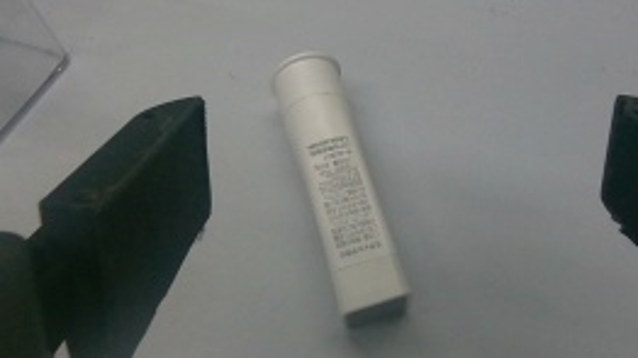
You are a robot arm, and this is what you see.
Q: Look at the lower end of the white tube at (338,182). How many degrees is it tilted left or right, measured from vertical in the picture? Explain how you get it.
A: Ends: lower (383,319); upper (296,55)
Result: Right by 18 degrees.
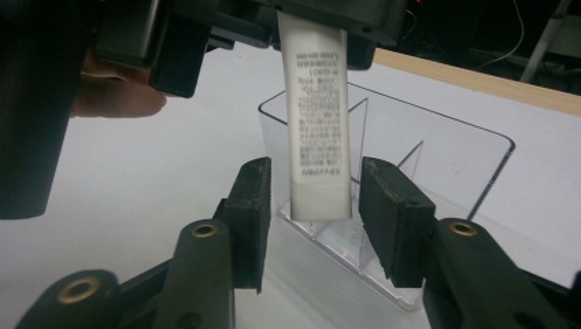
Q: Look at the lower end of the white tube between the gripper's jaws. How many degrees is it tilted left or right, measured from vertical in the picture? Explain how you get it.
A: Ends: lower (322,219); upper (315,9)
Result: Right by 2 degrees.
